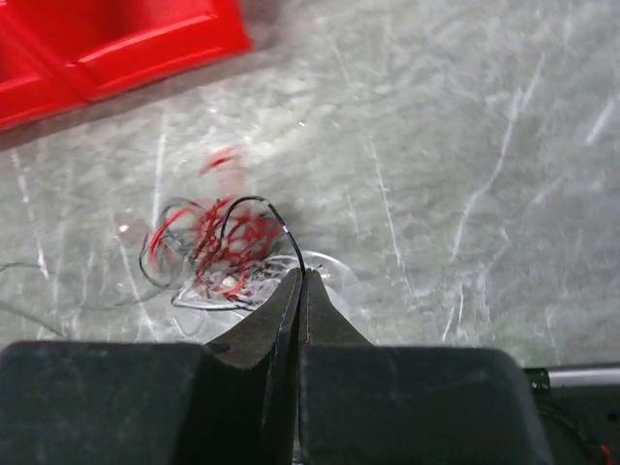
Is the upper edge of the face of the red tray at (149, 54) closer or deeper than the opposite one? Closer
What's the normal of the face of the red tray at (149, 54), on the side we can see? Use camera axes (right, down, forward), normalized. [0.07, 0.90, -0.43]
